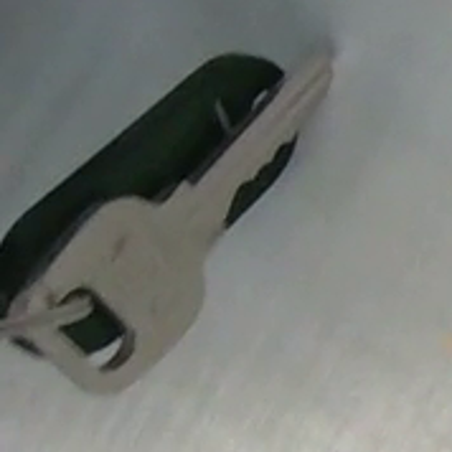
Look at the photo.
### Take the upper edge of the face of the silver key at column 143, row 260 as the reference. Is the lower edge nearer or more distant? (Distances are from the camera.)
more distant

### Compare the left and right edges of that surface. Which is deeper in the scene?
the right edge

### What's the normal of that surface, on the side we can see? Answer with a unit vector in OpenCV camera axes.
[0.81, 0.28, -0.52]

